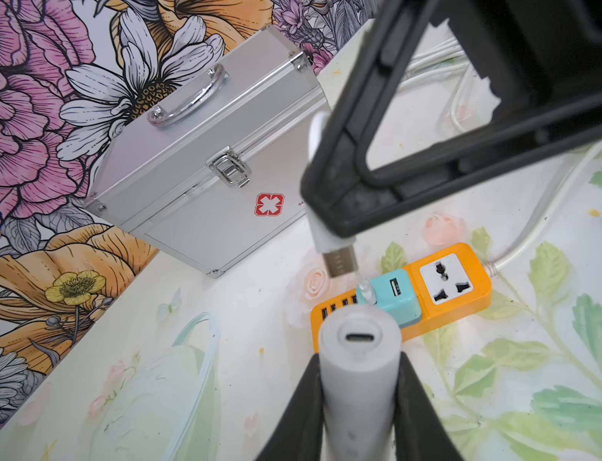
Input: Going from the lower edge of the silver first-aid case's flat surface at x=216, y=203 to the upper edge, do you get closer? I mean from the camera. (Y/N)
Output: Y
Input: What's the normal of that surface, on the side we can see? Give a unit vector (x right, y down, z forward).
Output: x=0.27, y=0.64, z=-0.72
